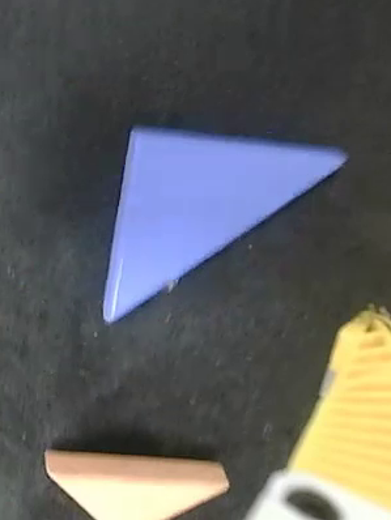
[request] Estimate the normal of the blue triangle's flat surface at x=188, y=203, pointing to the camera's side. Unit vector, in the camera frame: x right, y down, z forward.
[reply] [0.20, 0.19, -0.96]
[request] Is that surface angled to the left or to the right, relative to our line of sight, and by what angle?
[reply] right by 11 deg
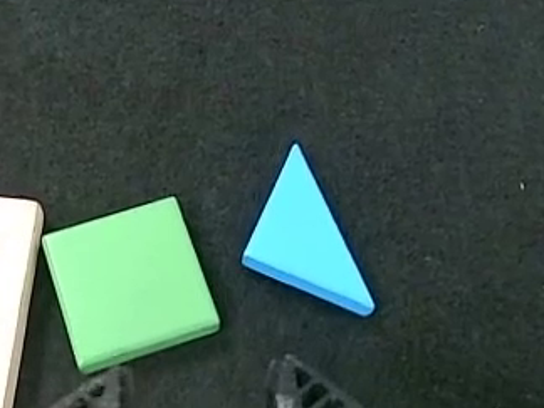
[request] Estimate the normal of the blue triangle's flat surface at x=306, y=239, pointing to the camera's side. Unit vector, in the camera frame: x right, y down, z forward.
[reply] [0.09, -0.39, -0.92]
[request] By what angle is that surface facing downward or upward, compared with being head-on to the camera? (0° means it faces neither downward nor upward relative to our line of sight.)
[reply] up by 21 deg
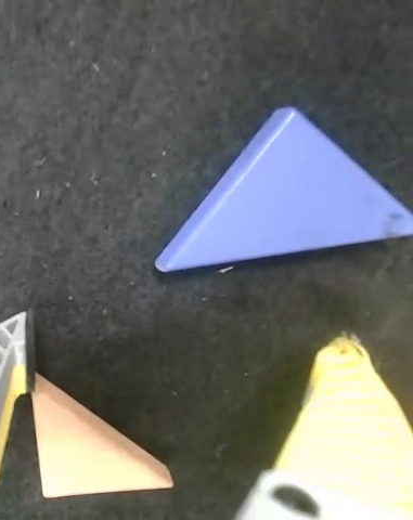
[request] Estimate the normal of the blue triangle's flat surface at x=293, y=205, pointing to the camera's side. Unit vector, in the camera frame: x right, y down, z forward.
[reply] [0.36, 0.23, -0.90]
